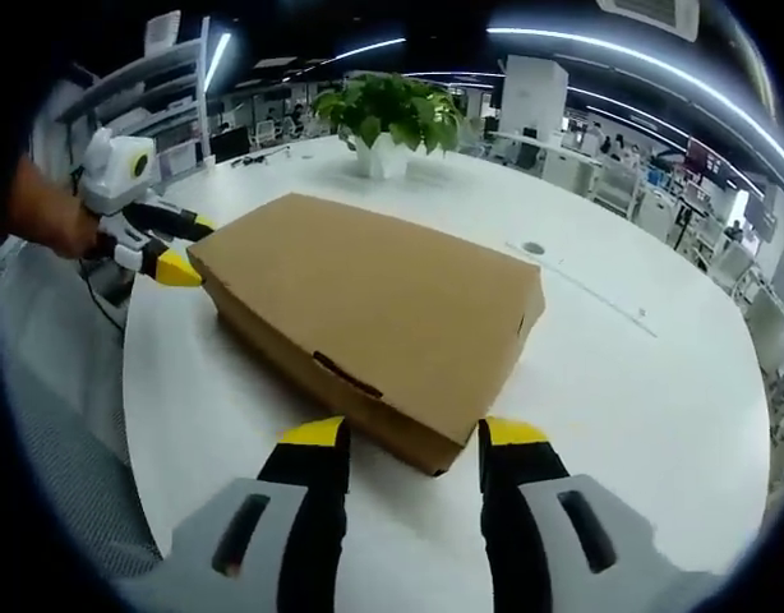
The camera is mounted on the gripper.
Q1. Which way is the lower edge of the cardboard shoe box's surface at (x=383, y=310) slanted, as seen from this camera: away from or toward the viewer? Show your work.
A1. Normal (right, down, forward): x=-0.03, y=-0.73, z=-0.68
Result: toward

